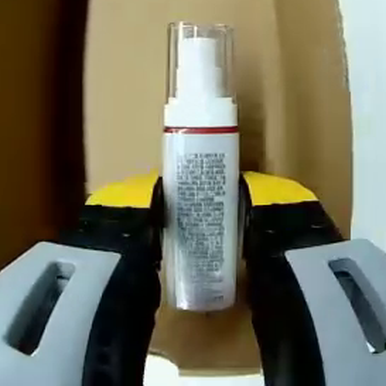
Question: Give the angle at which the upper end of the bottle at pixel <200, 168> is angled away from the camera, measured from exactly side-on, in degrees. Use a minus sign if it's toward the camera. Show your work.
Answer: Ends: upper <198, 23>; lower <203, 310>
Axis, lower to upper (right, down, forward): [-0.01, -0.98, -0.18]
Result: -7

